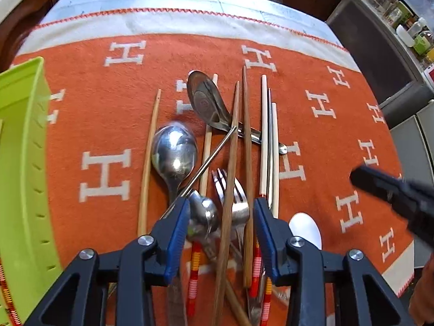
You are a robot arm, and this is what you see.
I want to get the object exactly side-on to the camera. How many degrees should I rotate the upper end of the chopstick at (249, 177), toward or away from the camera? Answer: Turn it toward the camera by 27 deg
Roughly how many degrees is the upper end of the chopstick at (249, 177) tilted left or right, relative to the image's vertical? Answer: Left by 1 deg
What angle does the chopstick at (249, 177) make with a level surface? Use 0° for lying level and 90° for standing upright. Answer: 3 deg
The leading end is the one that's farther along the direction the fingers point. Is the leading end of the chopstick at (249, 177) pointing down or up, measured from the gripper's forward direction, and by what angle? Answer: Up by 49 deg
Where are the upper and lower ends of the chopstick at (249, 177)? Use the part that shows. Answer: (243, 65) and (247, 287)
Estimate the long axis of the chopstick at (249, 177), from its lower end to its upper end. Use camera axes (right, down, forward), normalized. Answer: x=0.04, y=-0.92, z=0.40
